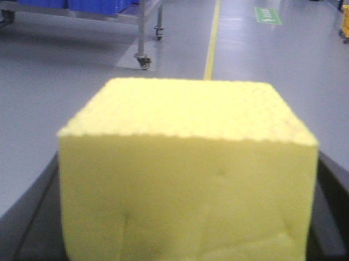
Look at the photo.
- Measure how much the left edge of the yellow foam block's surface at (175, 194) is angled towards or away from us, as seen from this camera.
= 0°.
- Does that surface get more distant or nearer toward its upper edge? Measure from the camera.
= Nearer.
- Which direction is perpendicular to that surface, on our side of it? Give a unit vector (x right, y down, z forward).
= [-0.01, 0.40, -0.92]
